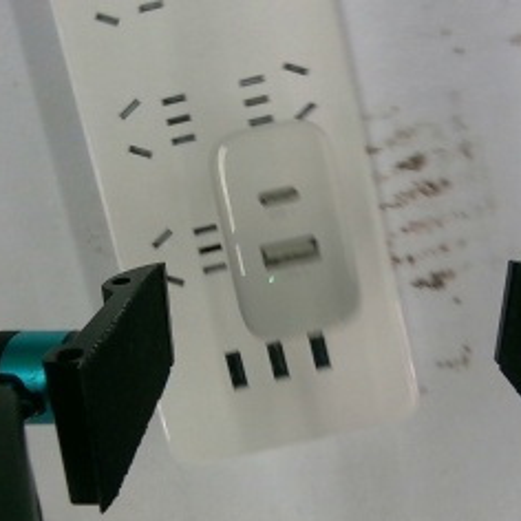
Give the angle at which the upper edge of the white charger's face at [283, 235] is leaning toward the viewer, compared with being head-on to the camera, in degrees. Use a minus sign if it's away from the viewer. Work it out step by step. Normal (right, down, forward): x=-0.05, y=0.07, z=-1.00
Result: 1
